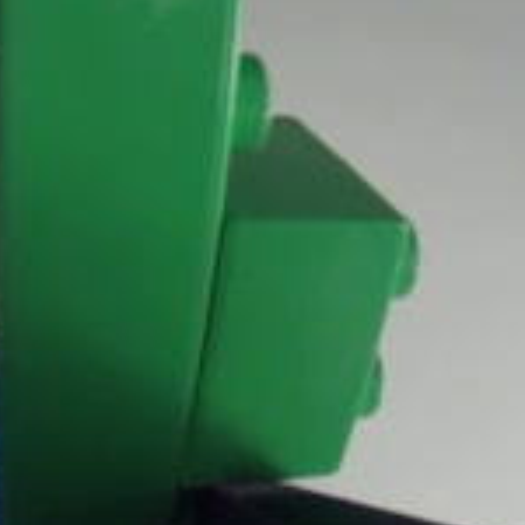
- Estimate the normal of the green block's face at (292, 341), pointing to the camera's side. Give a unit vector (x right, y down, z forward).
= x=0.27, y=0.44, z=-0.85
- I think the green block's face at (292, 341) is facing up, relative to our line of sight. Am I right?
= nope
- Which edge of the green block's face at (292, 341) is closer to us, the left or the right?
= left
